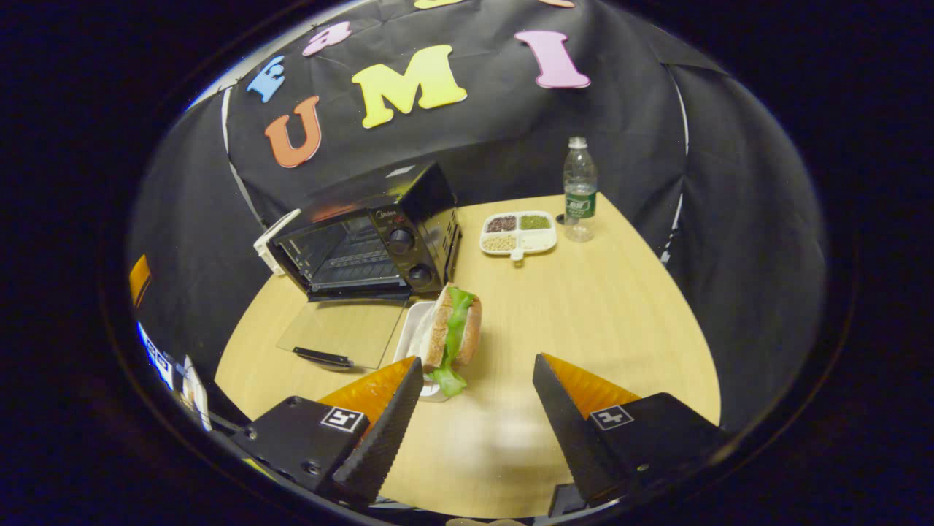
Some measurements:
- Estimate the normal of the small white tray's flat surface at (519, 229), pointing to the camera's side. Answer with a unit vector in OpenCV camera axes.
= (-0.27, -0.70, -0.66)
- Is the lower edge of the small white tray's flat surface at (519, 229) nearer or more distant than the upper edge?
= nearer
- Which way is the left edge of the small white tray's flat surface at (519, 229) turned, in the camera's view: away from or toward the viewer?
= away from the viewer
